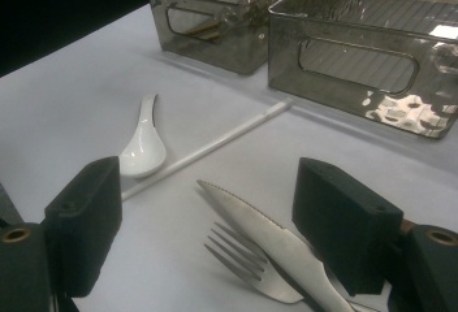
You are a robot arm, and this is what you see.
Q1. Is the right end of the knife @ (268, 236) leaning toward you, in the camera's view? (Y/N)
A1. Y

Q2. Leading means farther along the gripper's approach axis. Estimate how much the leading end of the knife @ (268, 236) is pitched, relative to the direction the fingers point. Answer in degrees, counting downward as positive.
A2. -20

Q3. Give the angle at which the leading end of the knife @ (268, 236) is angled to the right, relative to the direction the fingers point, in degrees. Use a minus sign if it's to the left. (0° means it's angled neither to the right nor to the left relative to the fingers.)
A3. -37

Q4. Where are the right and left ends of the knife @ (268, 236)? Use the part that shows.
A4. (352, 311) and (201, 177)

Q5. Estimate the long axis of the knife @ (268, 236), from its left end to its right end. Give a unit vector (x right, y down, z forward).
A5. x=0.67, y=0.50, z=-0.54

